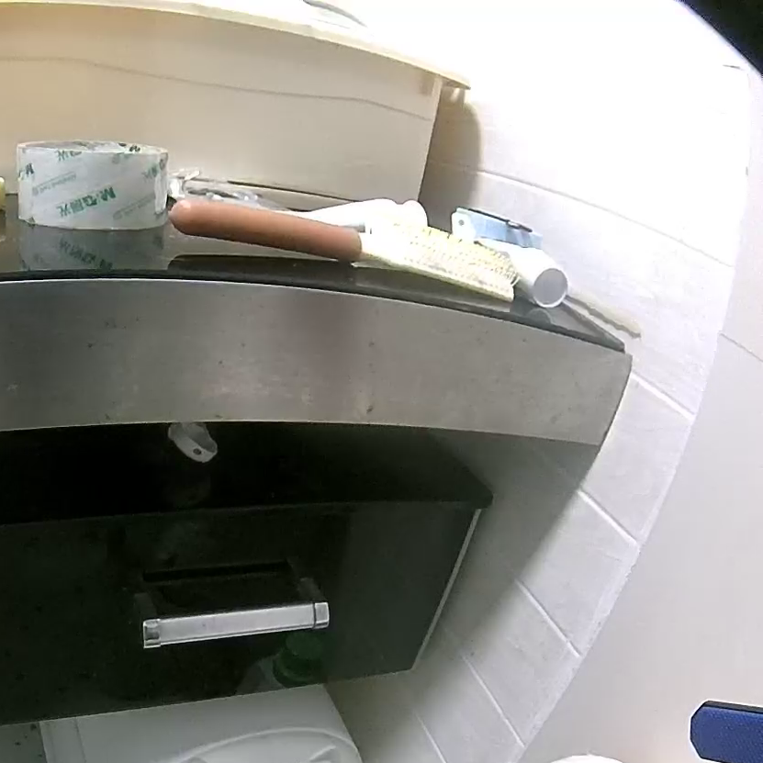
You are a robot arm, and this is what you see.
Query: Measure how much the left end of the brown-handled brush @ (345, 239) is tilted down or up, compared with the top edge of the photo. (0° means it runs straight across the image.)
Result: up by 9 deg
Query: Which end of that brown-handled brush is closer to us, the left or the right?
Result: left
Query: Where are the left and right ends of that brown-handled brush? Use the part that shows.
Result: (170, 220) and (516, 276)
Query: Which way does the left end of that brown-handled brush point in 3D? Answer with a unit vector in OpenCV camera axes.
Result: (-0.86, -0.05, -0.51)
